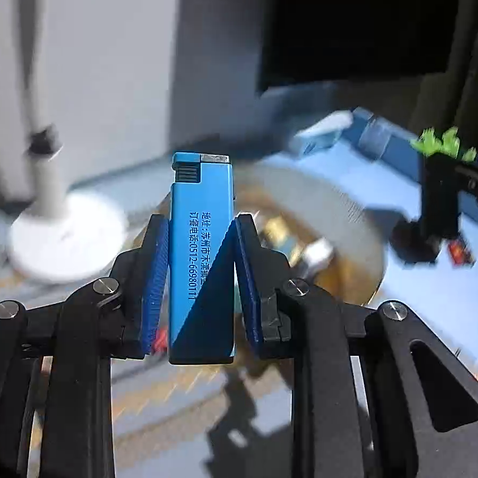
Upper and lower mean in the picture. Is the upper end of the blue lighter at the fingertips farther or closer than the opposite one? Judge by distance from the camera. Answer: Farther.
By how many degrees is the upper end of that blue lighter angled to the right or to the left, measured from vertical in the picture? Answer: 0 degrees.
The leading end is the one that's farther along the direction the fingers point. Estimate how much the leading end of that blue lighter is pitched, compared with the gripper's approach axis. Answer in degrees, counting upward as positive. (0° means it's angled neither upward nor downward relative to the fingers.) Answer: 44
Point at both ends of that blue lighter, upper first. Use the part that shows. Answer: (x=201, y=152) and (x=202, y=364)
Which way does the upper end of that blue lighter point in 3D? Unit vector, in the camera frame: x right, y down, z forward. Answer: [-0.05, -0.97, 0.22]
